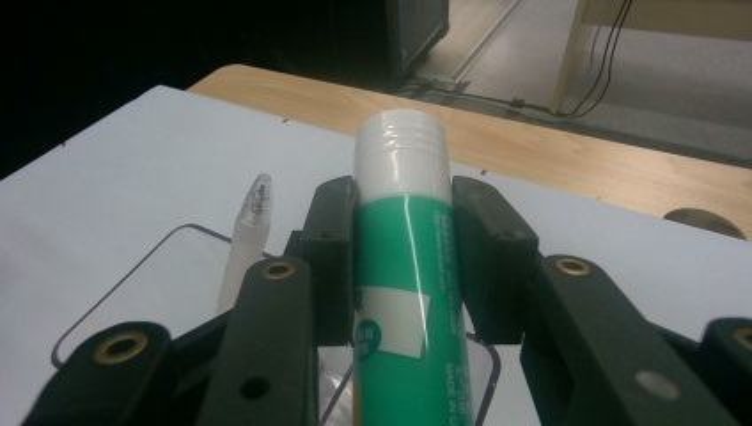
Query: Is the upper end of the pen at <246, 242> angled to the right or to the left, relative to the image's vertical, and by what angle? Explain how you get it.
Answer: Ends: upper <270, 175>; lower <220, 314>
Result: Right by 20 degrees
